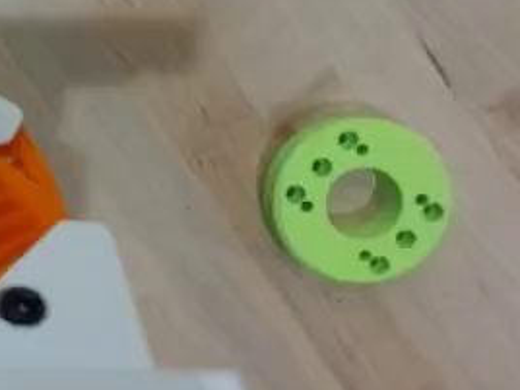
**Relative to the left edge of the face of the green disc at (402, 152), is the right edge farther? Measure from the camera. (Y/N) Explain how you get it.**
Normal (right, down, forward): (0.34, 0.26, -0.90)
Result: Y

